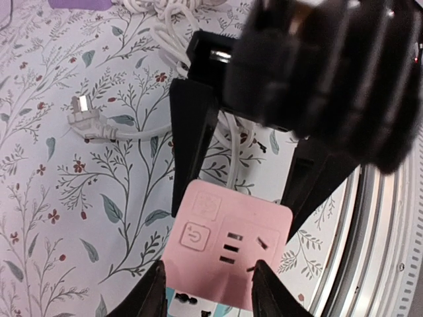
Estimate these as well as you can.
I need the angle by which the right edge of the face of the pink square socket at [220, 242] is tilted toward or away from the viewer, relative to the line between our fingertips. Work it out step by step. Normal (right, down, forward): x=0.04, y=-0.35, z=-0.94
Line between the fingertips: x=1.00, y=0.00, z=0.01
Result: 2 degrees away
